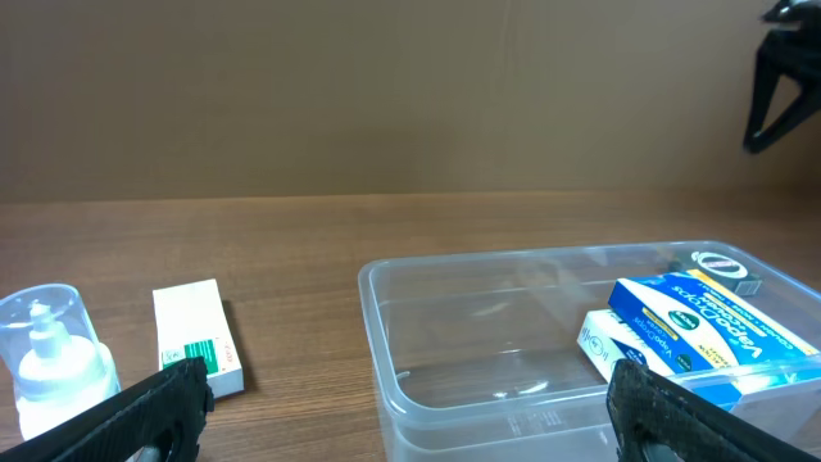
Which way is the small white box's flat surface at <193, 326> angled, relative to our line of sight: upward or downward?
upward
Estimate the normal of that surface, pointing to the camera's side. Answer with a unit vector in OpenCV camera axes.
(0.05, -0.88, -0.48)
